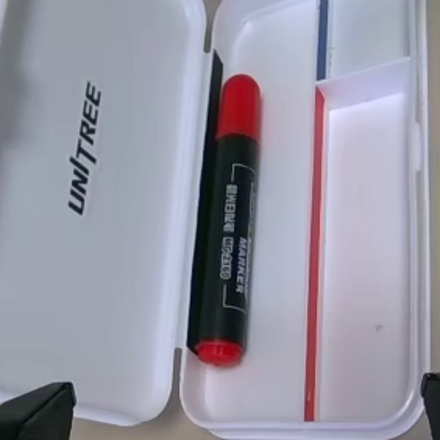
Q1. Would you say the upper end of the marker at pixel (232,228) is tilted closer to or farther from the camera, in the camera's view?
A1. Farther from the camera

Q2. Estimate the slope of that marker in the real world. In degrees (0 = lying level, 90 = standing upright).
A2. 1°

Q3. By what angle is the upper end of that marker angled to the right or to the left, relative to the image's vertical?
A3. To the right by 6°

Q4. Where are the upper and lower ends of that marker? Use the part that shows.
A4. (247,75) and (218,366)

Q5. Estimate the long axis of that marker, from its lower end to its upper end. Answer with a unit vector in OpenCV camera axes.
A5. [0.09, -0.86, 0.49]

